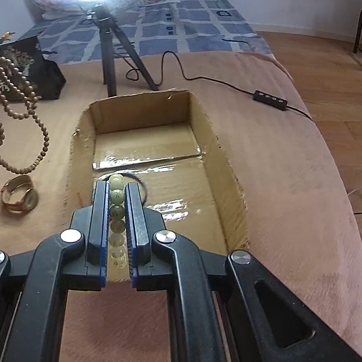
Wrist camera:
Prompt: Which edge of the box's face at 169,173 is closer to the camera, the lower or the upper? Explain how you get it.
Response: Normal (right, down, forward): (0.03, -0.58, -0.81)
Result: The lower edge.

